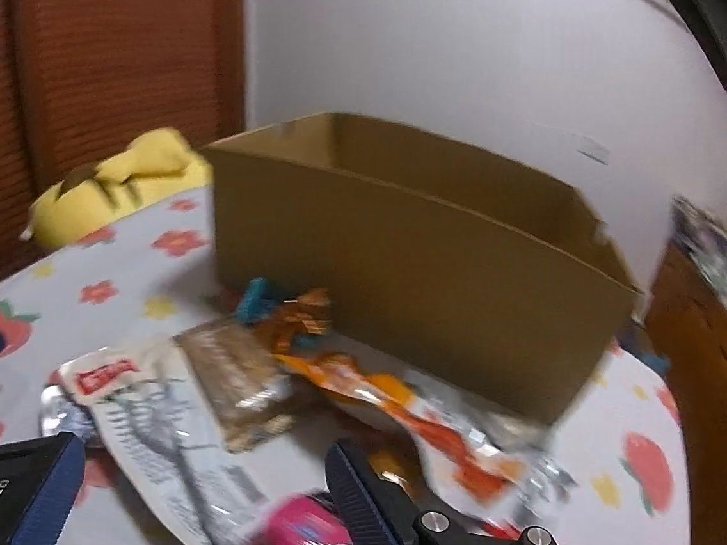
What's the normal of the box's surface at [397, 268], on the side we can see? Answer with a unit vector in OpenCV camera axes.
[-0.33, 0.47, -0.82]
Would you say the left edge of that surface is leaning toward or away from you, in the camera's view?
away
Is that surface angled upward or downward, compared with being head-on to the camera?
down
